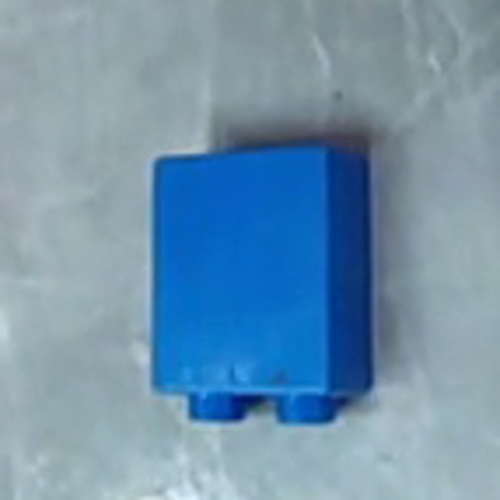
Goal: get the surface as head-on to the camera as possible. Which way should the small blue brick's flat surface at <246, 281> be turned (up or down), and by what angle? turn it down by 3 degrees
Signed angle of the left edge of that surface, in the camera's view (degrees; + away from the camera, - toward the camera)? 29
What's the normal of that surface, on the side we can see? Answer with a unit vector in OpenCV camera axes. [-0.48, -0.07, -0.87]
